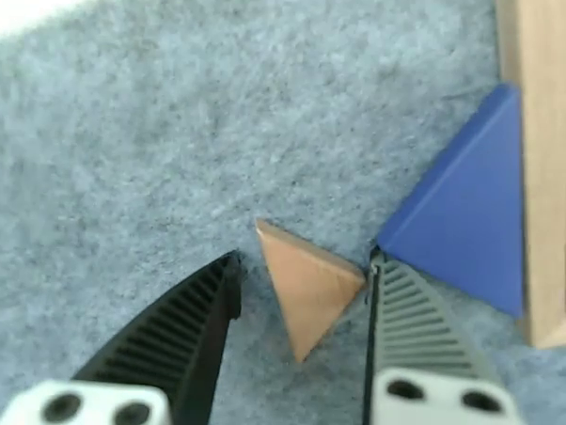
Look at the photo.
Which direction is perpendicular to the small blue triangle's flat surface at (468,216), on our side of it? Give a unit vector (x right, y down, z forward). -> [0.01, 0.45, -0.89]
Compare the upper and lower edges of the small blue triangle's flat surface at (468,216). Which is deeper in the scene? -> lower
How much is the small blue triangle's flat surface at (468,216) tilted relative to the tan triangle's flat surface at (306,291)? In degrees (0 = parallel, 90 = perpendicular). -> 1°
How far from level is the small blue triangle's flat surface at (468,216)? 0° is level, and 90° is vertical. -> 2°
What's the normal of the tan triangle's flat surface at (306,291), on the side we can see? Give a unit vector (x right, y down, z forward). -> [-0.01, 0.46, -0.89]
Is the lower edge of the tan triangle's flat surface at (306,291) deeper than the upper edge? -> yes
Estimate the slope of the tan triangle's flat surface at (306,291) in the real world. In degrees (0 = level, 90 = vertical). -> 3°
